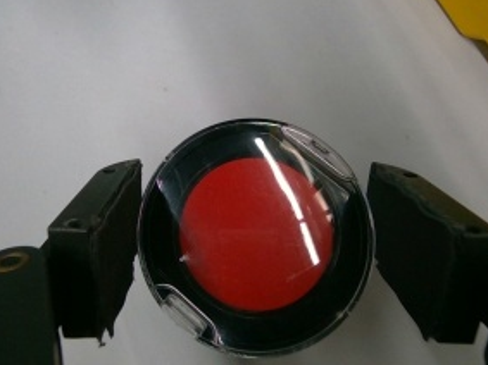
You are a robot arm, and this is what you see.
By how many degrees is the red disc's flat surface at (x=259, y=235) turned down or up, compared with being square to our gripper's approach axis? 35 degrees up
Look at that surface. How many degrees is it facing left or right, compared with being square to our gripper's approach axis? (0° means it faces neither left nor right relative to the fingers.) 3 degrees left
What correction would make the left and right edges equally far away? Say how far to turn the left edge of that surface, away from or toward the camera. turn it 4 degrees away from the camera
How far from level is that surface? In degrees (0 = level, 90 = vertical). 2 degrees
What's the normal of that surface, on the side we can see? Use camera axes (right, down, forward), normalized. x=0.03, y=-0.25, z=-0.97
